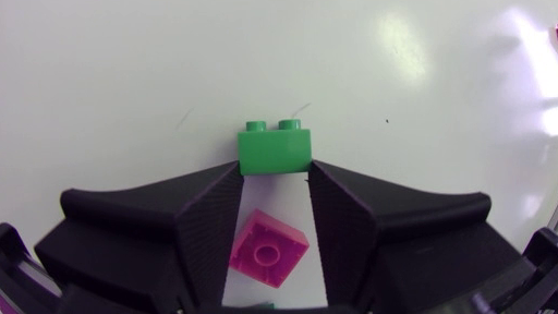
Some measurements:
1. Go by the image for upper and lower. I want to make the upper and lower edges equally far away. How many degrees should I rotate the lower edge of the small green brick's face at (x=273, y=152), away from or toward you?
turn it toward me by 7 degrees
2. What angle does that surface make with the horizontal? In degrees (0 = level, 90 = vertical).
4 degrees
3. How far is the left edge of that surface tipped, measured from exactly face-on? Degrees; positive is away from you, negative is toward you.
-2
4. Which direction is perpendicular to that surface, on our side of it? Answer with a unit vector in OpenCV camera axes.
x=0.06, y=0.15, z=-0.99
